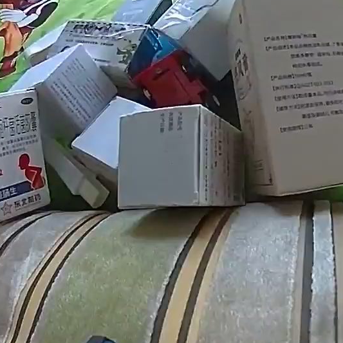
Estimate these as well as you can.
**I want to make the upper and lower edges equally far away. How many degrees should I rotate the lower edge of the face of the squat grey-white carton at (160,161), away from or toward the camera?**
turn it 5 degrees away from the camera

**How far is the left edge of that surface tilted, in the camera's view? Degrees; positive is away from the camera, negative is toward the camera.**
29

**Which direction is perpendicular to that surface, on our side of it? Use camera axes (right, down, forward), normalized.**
x=-0.47, y=-0.05, z=-0.88

